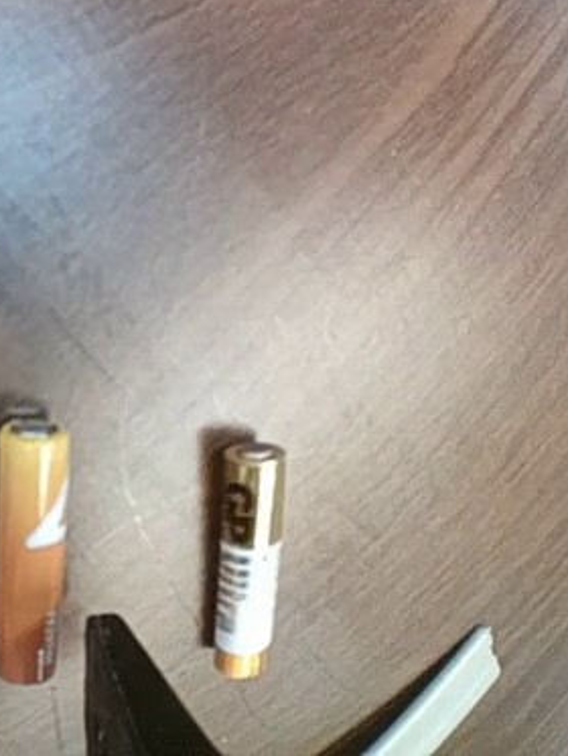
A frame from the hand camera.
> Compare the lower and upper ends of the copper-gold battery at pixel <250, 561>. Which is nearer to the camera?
The upper end
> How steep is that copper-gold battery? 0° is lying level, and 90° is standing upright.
1°
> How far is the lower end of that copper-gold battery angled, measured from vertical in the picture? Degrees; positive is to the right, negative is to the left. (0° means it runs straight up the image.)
-5
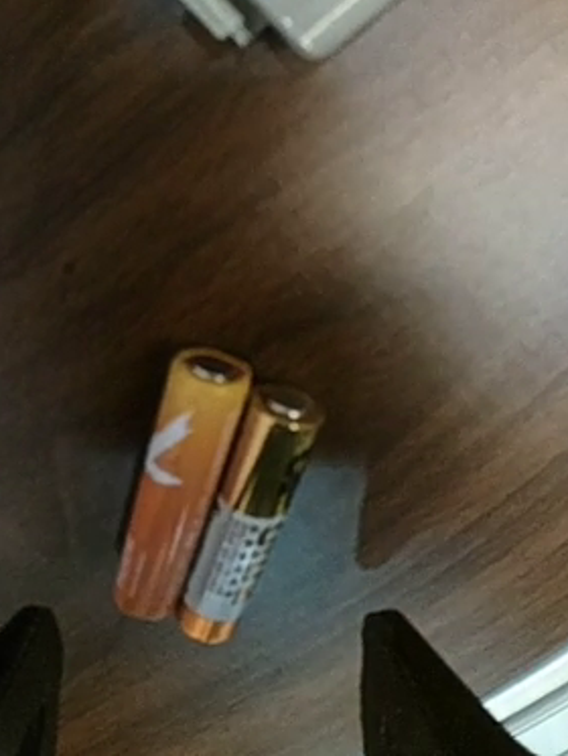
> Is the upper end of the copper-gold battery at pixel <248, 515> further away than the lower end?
No
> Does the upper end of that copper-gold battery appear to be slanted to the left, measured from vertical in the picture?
No
